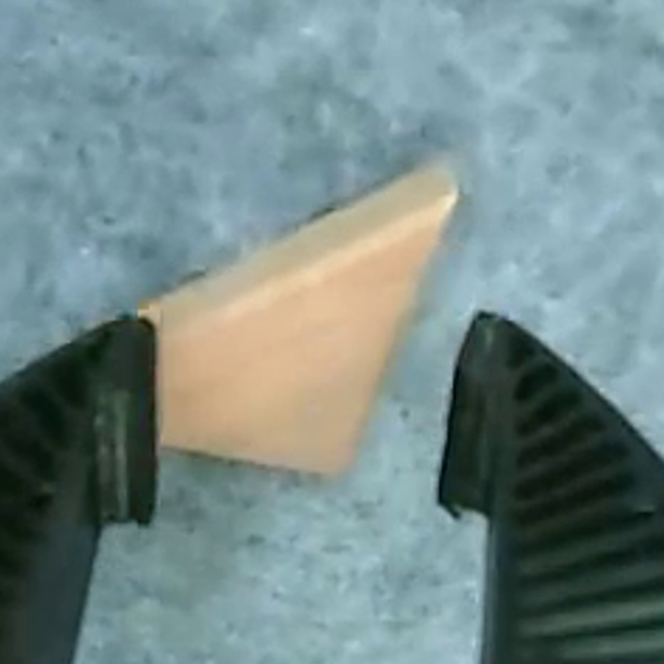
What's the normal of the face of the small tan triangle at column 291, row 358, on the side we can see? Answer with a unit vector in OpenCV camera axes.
x=0.10, y=0.62, z=-0.77

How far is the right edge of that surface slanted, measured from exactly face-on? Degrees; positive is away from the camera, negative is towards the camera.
6

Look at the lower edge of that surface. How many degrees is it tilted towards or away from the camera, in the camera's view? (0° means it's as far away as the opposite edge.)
Away by 40°

